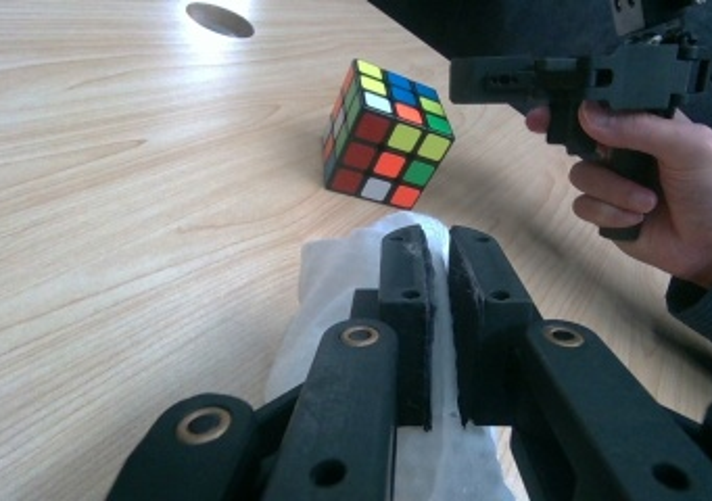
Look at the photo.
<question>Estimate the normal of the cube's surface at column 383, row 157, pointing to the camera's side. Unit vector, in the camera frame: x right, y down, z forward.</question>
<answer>x=0.10, y=0.73, z=-0.67</answer>
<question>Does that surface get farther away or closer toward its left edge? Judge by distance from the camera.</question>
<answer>Closer</answer>
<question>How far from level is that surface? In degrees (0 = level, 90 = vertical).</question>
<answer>90°</answer>
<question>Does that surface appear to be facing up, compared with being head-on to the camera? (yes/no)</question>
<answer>No</answer>
